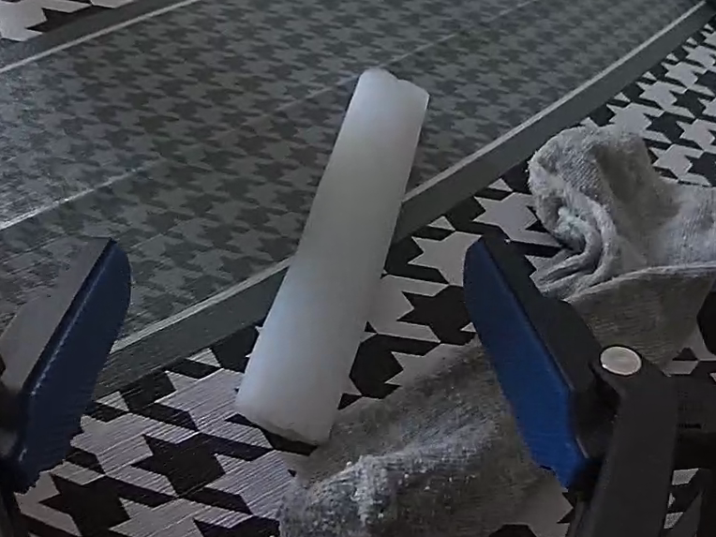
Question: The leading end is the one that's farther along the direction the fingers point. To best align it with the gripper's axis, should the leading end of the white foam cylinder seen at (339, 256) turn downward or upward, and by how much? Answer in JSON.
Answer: {"turn": "down", "degrees": 33}

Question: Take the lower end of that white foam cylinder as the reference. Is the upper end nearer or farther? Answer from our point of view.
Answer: Farther

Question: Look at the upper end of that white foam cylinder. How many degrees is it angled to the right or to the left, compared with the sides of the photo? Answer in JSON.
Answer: {"direction": "right", "degrees": 18}

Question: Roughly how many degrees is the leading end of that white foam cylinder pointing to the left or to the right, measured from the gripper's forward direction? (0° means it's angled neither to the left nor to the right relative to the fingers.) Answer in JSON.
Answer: {"direction": "right", "degrees": 22}

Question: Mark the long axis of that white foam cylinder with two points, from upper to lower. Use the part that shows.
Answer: (395, 73) and (277, 436)

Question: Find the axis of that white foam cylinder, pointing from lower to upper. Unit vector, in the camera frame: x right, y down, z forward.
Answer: x=0.25, y=-0.87, z=0.42

